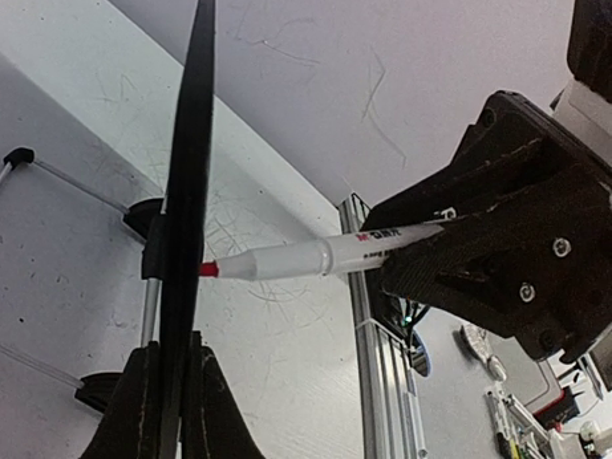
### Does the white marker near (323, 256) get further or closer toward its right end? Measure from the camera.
Further

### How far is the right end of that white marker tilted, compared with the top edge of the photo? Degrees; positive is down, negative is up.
-10

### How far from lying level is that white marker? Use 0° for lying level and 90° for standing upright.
32 deg

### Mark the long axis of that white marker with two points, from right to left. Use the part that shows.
(443, 231) and (202, 273)

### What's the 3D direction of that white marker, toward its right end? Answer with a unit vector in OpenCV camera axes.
[0.88, -0.11, 0.47]

